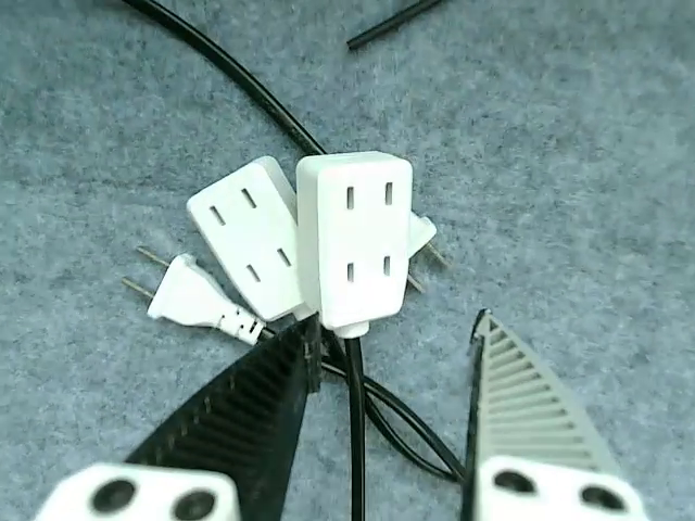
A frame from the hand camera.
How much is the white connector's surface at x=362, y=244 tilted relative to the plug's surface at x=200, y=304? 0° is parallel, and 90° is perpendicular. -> 14 degrees.
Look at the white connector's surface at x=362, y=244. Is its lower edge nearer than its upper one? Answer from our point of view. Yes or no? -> No.
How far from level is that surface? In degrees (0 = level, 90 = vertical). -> 16 degrees.
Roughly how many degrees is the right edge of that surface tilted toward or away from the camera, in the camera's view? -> Away by 16 degrees.
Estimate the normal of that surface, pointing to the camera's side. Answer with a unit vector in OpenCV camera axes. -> (0.25, 0.26, -0.93)
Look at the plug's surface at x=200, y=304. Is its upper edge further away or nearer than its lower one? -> Nearer.
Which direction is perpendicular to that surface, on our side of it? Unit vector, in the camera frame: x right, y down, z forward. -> (0.02, 0.17, -0.99)
